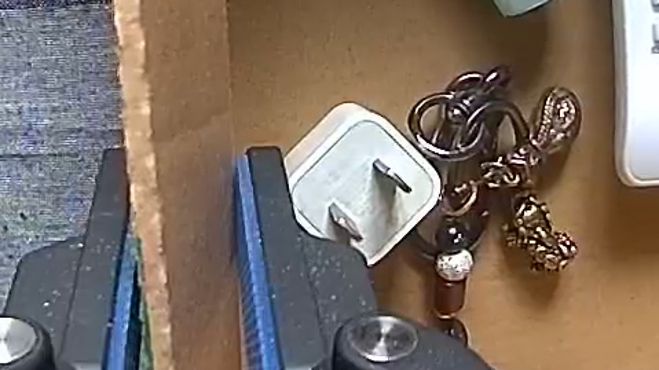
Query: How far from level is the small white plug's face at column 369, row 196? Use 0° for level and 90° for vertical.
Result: 5 degrees.
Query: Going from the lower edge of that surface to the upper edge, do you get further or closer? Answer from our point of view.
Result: Closer.
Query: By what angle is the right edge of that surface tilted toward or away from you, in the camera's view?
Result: 15 degrees away from me.
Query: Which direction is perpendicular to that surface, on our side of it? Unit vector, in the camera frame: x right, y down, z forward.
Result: (0.20, 0.19, -0.96)
